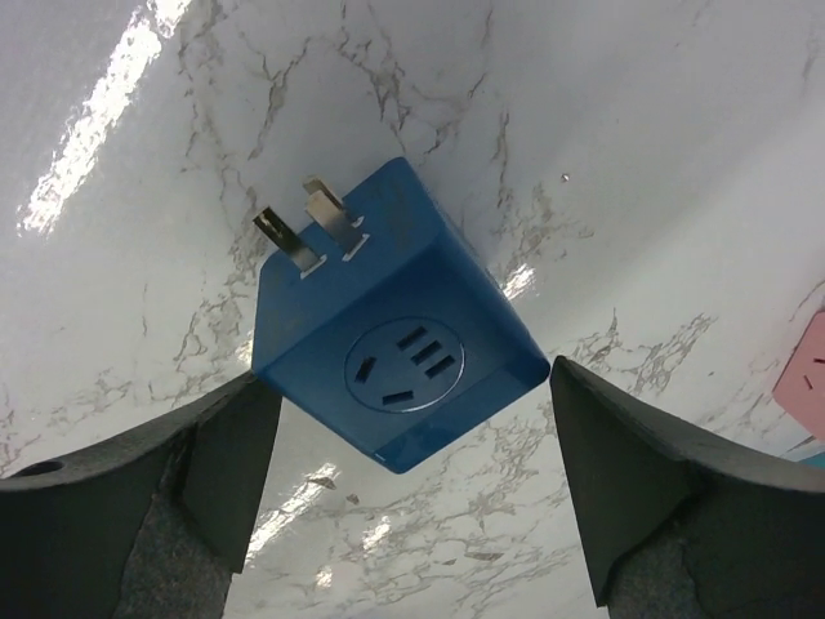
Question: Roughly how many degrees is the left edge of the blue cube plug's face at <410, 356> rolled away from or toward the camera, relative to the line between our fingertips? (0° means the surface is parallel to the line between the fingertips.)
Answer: Toward the camera by 13 deg.

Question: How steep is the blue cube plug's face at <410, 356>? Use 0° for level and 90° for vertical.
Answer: 1 deg.

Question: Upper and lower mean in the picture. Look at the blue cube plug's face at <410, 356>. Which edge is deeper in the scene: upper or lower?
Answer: The lower edge.

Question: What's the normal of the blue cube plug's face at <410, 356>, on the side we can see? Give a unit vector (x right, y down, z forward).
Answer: x=0.21, y=0.55, z=-0.81

